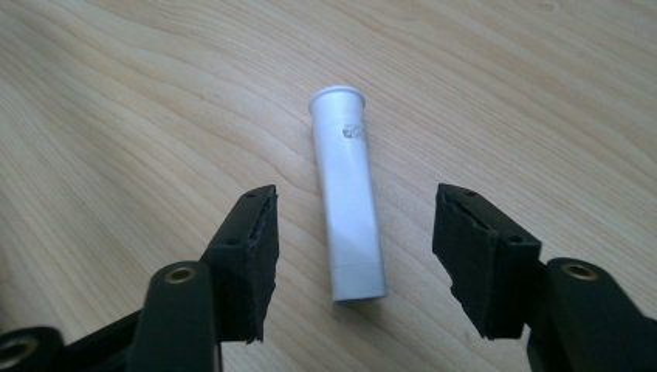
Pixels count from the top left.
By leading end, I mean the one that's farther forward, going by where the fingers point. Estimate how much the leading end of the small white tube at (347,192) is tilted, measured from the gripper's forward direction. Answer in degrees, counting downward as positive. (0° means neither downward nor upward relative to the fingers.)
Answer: -52
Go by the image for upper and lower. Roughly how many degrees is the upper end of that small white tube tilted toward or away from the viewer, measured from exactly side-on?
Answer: away by 20 deg
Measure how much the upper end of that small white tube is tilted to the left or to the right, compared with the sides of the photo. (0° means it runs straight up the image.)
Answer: left by 8 deg
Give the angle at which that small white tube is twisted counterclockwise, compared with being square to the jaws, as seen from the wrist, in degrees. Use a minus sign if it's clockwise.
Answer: 8
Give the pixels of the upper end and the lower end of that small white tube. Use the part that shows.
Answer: (332,86) and (362,299)
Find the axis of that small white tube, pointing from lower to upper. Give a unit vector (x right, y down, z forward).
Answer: x=-0.11, y=-0.94, z=0.33
